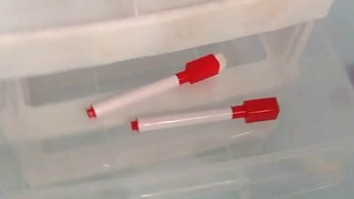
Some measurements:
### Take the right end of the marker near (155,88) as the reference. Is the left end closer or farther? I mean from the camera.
Closer.

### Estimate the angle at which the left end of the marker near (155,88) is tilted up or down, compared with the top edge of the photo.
22 degrees down.

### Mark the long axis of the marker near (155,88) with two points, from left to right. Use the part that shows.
(87,115) and (226,60)

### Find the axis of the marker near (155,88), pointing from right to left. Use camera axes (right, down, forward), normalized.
[-0.89, 0.35, -0.30]

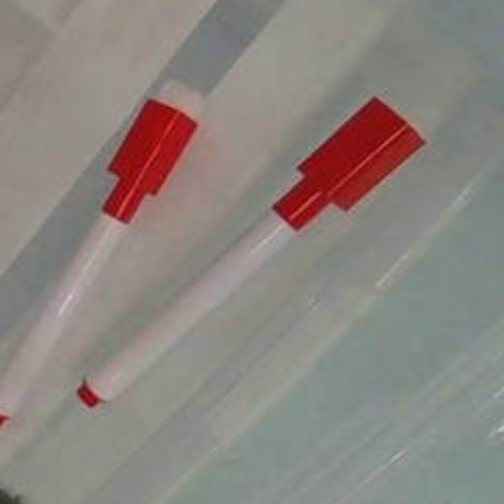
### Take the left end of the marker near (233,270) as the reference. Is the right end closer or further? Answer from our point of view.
Closer.

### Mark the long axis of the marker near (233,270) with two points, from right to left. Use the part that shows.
(399,115) and (86,405)

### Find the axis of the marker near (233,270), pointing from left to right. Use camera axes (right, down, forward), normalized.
[0.70, -0.70, -0.13]

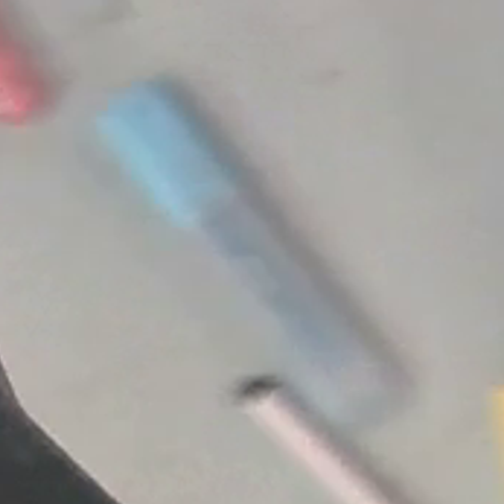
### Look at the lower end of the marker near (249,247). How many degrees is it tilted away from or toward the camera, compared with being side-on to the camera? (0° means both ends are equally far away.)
0 degrees.

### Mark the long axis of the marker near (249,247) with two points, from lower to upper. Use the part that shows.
(388,410) and (119,93)

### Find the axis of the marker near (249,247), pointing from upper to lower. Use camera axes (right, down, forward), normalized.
[0.64, 0.77, 0.00]

